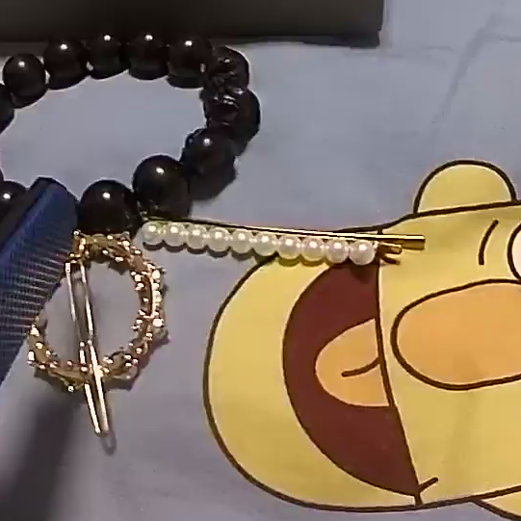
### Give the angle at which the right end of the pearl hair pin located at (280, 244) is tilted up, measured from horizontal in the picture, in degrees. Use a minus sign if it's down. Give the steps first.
Ends: right (424, 249); left (138, 229)
Result: -4

